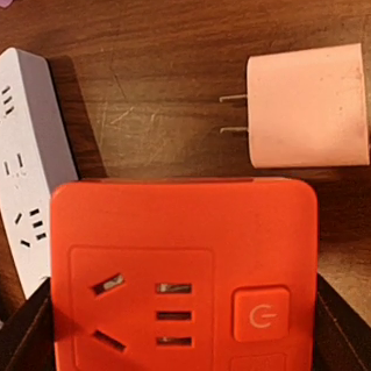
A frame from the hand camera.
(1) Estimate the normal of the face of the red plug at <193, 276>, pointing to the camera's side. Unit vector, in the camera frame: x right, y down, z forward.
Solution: [-0.02, 0.05, -1.00]
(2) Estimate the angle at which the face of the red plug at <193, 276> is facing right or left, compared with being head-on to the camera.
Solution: 0°.
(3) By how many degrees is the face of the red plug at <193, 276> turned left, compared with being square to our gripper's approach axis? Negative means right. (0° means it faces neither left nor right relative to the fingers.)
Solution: 2
